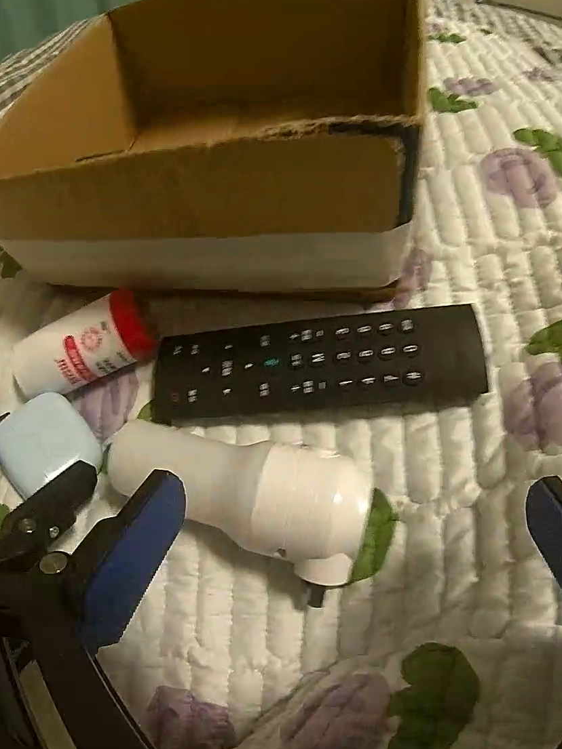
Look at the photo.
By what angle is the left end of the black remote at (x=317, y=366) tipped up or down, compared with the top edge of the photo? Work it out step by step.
Ends: left (x=149, y=385); right (x=485, y=346)
Result: 7 degrees down
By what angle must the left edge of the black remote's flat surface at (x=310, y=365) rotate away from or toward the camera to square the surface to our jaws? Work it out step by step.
Normal (right, down, forward): x=-0.25, y=-0.35, z=-0.90
Line between the fingertips: x=0.98, y=0.01, z=-0.18
Result: Turn it 5 degrees toward the camera
